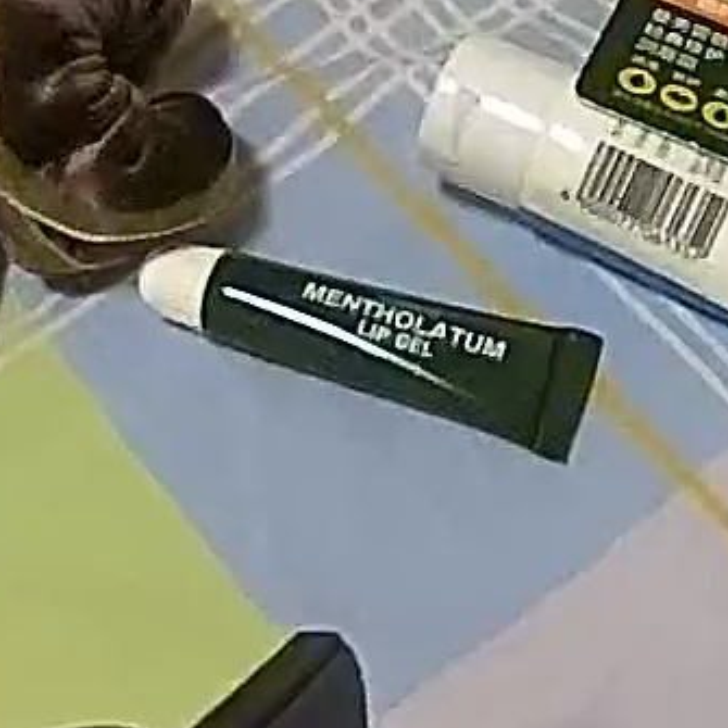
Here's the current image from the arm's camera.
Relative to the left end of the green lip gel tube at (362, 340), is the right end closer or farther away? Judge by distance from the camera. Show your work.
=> Ends: right (587, 403); left (137, 275)
Axis, left to right (right, down, forward): (0.95, 0.27, -0.17)
Result: closer
